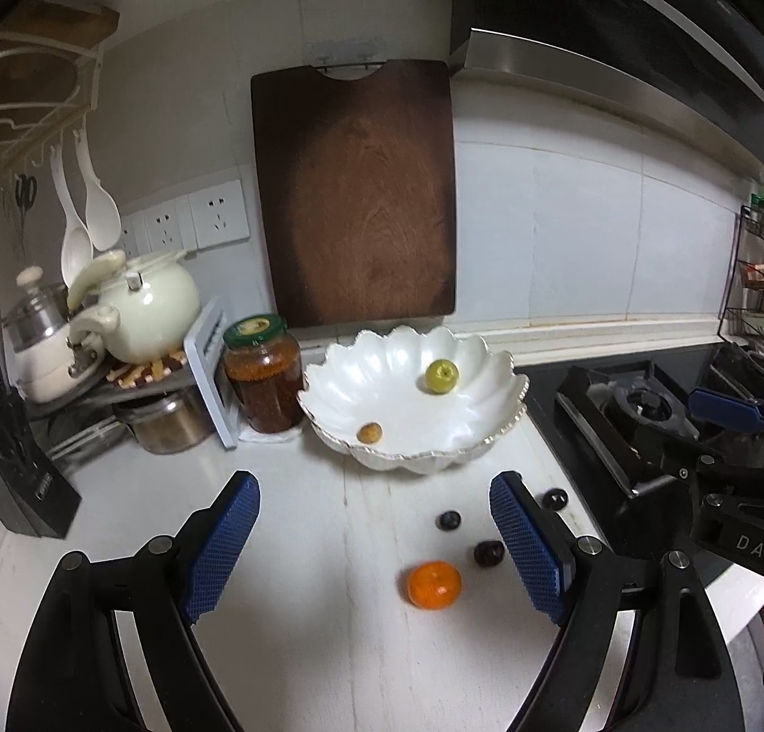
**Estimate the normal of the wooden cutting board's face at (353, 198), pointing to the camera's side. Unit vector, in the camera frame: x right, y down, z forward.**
(0.09, 0.49, -0.87)

